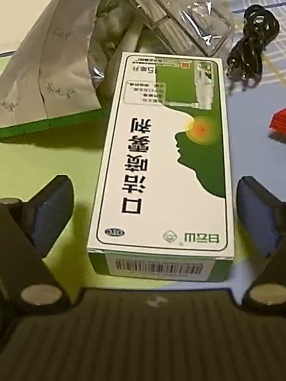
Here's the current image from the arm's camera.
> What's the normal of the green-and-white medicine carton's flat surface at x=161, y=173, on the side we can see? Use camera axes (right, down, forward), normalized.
(0.02, -0.49, -0.87)
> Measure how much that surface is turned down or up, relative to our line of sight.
up by 32°
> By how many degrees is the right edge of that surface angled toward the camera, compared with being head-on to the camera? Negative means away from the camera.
-4
